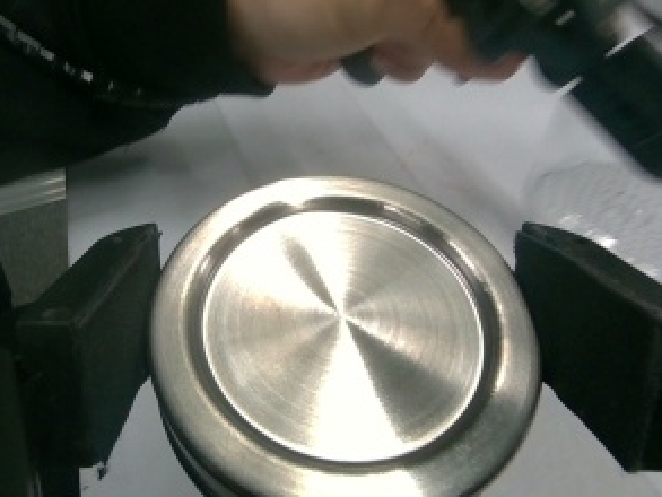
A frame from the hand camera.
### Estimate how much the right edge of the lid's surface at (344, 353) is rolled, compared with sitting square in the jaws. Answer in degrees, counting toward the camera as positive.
-1

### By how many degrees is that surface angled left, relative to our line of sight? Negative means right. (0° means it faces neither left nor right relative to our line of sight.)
-8

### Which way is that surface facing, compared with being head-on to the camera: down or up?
up

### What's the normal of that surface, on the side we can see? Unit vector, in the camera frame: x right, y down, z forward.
(0.10, -0.55, -0.83)

